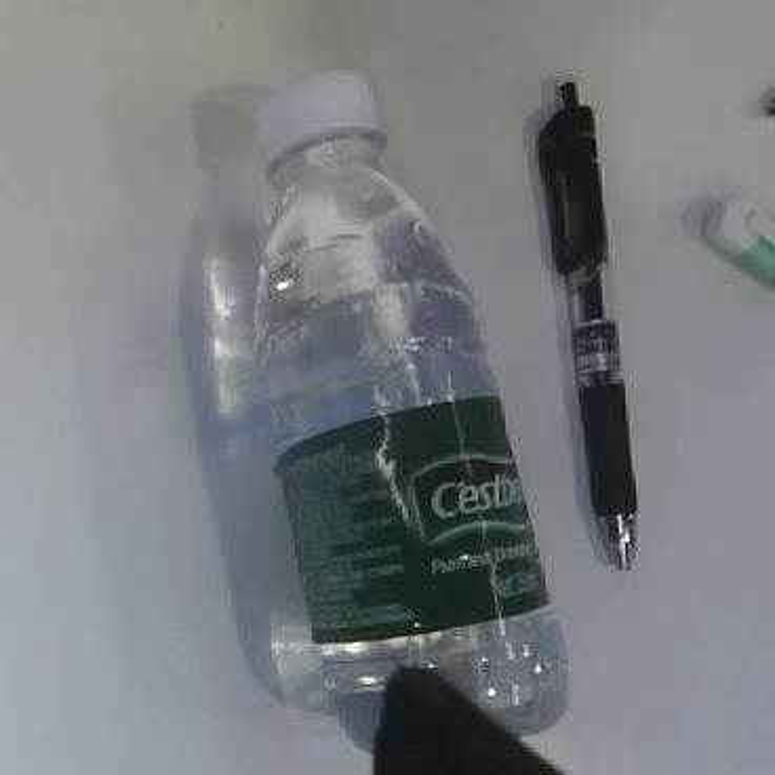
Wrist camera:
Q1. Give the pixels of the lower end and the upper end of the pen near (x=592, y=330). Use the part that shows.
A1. (x=624, y=569) and (x=560, y=84)

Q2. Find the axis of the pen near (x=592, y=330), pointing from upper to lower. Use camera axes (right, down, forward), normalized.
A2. [0.12, 0.98, -0.15]

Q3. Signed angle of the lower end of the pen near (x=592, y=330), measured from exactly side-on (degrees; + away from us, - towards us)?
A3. -10

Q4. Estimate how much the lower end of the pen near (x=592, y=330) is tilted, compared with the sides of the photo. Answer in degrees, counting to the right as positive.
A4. 7

